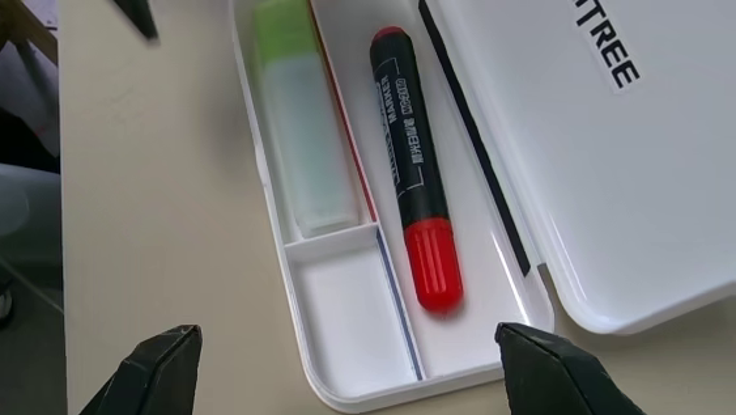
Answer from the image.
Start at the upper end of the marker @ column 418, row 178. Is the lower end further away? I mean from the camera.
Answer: No.
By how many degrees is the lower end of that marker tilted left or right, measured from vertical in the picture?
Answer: Right by 11 deg.
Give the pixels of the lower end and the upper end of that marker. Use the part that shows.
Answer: column 444, row 314 and column 388, row 27
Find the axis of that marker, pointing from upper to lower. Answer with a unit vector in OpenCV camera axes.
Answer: x=0.15, y=0.88, z=-0.45
